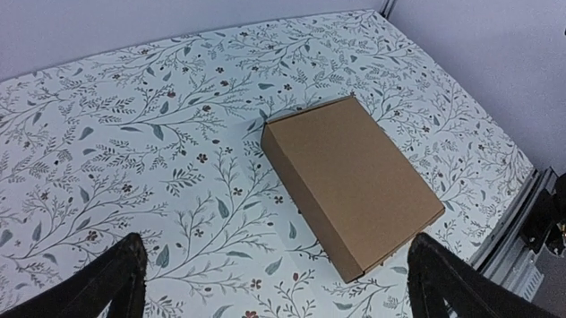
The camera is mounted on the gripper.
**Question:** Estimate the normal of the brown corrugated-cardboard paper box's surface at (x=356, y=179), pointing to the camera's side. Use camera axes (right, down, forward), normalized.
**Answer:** [0.19, -0.54, -0.82]

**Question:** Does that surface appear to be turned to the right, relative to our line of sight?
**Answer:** yes

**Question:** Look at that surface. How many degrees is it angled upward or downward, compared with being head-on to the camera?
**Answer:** upward by 32°

